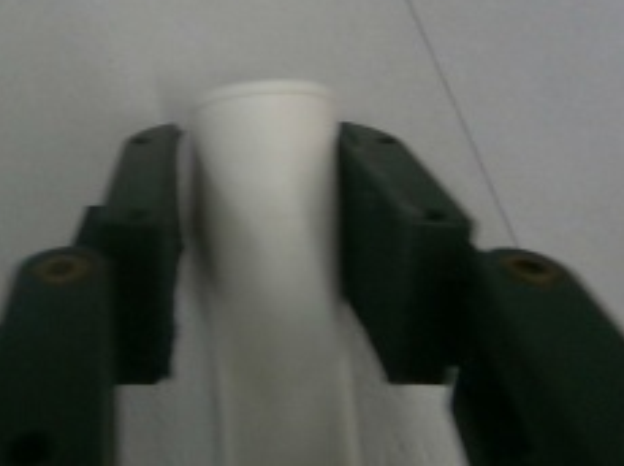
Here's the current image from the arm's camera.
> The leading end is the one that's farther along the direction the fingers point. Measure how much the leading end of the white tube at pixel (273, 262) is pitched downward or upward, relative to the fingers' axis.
Up by 64 degrees
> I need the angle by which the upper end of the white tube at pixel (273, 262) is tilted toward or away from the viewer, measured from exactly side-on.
Toward by 5 degrees
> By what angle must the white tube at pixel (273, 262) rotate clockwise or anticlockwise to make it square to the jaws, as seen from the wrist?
Turn it clockwise by 4 degrees
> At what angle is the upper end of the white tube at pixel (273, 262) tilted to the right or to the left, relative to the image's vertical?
Left by 4 degrees
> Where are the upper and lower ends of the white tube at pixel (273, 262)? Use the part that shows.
(261, 82) and (286, 465)
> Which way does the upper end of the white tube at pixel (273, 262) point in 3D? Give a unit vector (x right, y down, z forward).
(-0.06, -1.00, -0.03)
